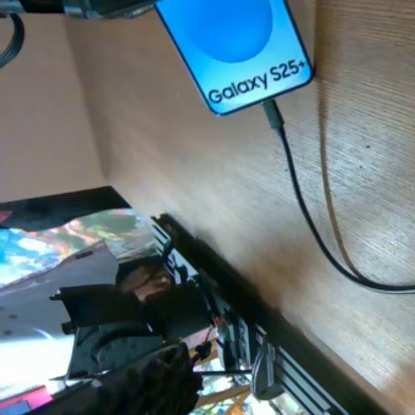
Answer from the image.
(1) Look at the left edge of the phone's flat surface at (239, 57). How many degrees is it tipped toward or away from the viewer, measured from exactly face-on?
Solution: 7° away from the viewer.
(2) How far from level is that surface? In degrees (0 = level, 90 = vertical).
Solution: 55°.
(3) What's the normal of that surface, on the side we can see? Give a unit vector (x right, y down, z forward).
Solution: x=-0.18, y=0.42, z=-0.89
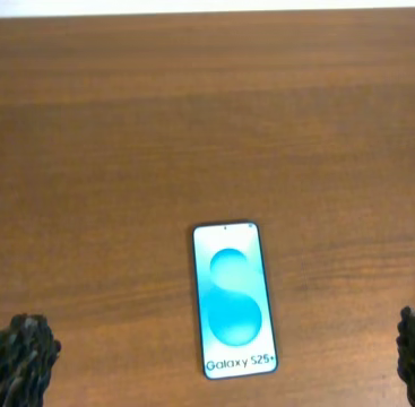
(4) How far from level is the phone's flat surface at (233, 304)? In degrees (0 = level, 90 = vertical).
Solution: 1°.
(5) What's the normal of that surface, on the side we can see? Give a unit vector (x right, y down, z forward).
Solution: x=0.02, y=-0.38, z=-0.93
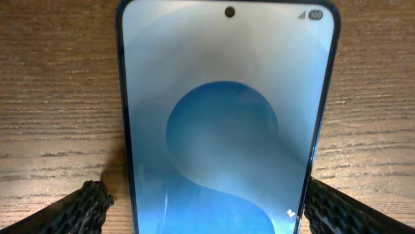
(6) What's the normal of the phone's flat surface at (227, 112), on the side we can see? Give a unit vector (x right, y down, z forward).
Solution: x=0.02, y=0.27, z=-0.96
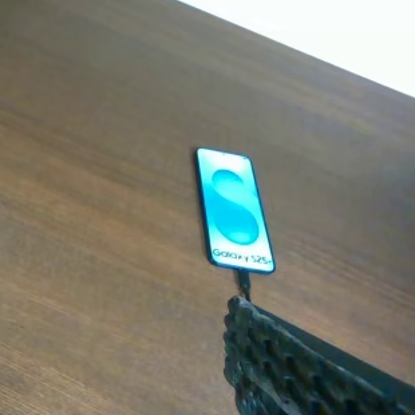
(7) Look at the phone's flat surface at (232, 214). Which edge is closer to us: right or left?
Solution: The left edge.
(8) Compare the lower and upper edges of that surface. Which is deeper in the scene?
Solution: The upper edge.
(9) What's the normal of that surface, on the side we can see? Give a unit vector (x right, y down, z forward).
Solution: x=0.49, y=-0.48, z=-0.73
